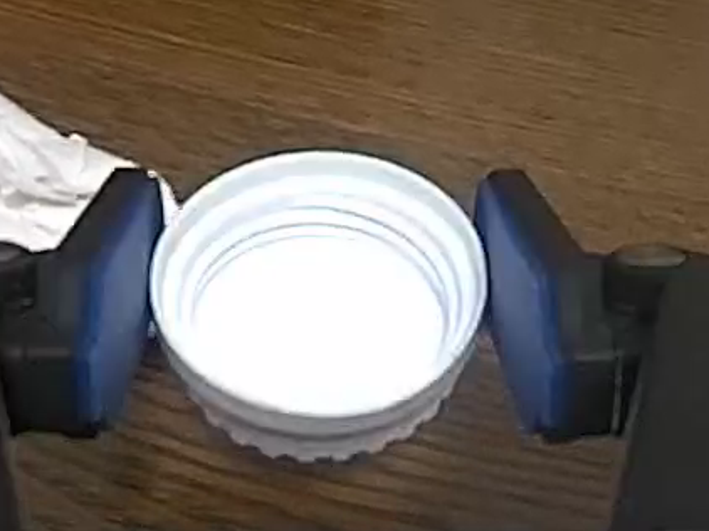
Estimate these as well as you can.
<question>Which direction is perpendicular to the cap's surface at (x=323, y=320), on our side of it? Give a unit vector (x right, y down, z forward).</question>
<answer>(0.13, -0.39, -0.91)</answer>
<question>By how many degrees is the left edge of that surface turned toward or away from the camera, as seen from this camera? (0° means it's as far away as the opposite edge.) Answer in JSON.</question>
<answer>{"direction": "toward", "degrees": 7}</answer>
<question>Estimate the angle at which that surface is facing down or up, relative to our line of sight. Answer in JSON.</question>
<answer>{"direction": "up", "degrees": 20}</answer>
